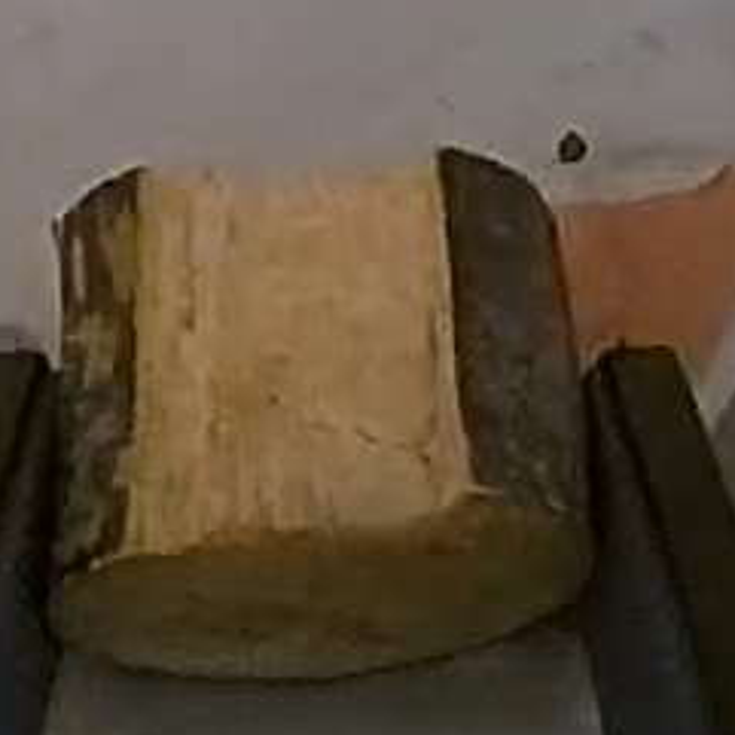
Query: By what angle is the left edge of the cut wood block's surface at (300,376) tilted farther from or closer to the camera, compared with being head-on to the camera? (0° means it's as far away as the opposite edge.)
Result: 0°
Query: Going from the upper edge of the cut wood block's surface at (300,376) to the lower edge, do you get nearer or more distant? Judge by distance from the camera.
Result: nearer
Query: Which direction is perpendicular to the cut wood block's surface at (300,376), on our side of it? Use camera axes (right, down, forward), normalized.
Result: (0.02, -0.43, -0.90)
